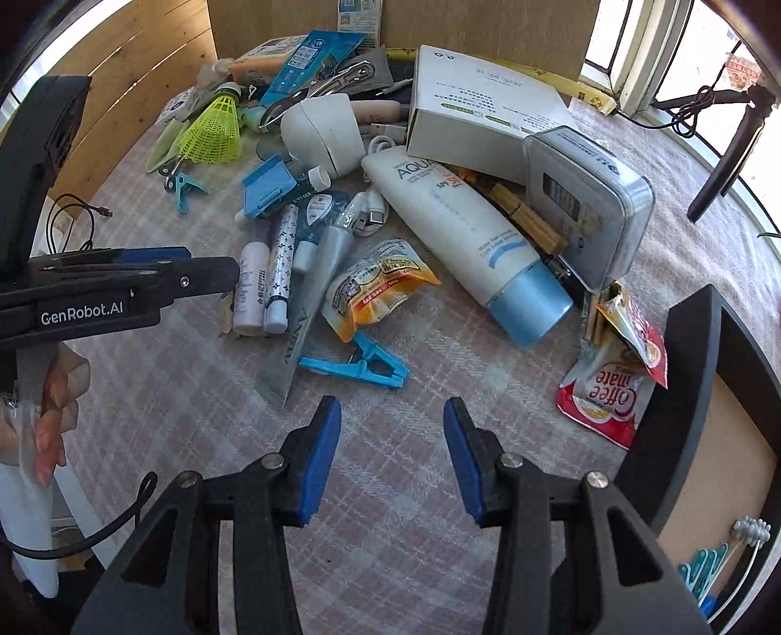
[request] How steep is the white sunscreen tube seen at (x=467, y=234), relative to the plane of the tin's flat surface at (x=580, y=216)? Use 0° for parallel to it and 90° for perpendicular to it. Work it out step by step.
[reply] Ends: lower (x=550, y=329); upper (x=374, y=148)
Axis, upper to lower (right, down, forward): [0.58, 0.77, -0.28]
Other normal: [-0.88, 0.47, 0.08]
Result: 10 deg.
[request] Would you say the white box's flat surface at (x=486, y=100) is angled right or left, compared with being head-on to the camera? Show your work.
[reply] Normal (right, down, forward): [0.13, -0.31, -0.94]
Result: Right.
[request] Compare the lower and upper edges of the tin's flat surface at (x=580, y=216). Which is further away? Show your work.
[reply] Normal (right, down, forward): [-0.88, 0.47, 0.08]
Result: The lower edge.
